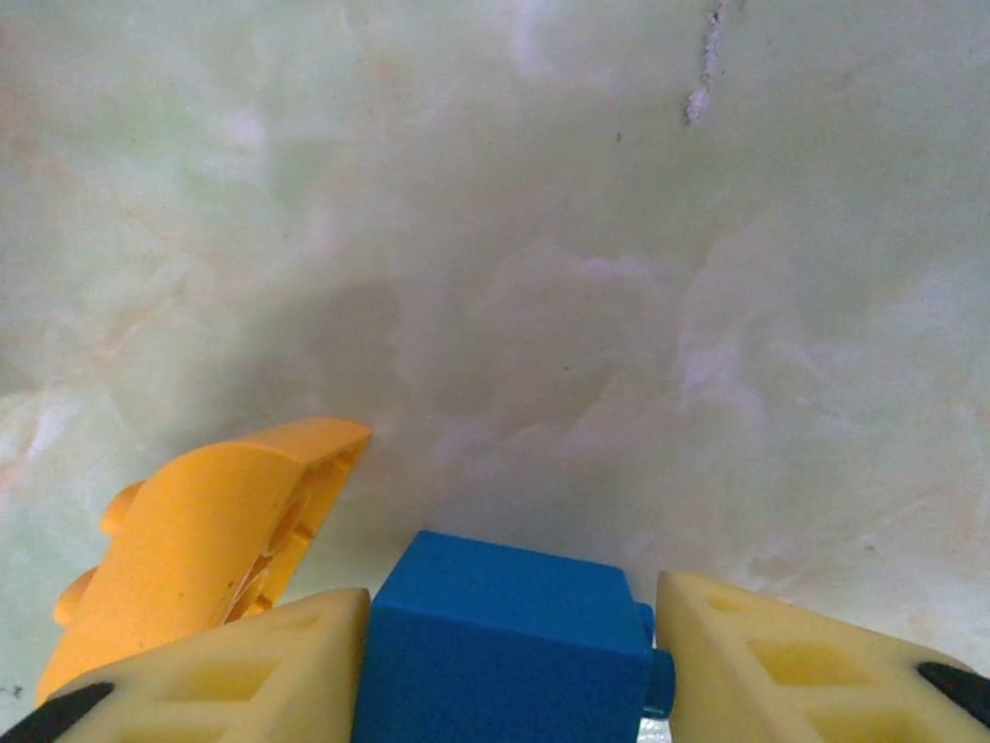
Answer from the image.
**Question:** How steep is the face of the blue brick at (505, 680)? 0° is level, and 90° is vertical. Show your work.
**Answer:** Normal (right, down, forward): (-0.09, 0.02, -1.00)
Up: (-0.09, 0.05, -0.99)
Result: 2°.

